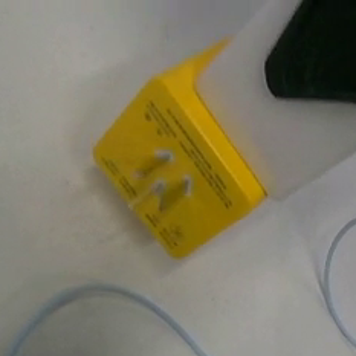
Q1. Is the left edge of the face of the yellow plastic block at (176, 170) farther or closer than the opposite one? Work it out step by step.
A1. Normal (right, down, forward): x=-0.60, y=0.42, z=-0.68
Result: farther

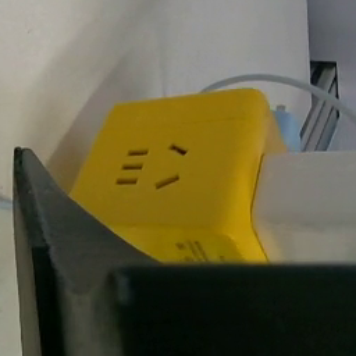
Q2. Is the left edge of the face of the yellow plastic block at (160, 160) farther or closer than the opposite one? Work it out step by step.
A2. Normal (right, down, forward): x=-0.33, y=-0.65, z=-0.69
Result: farther

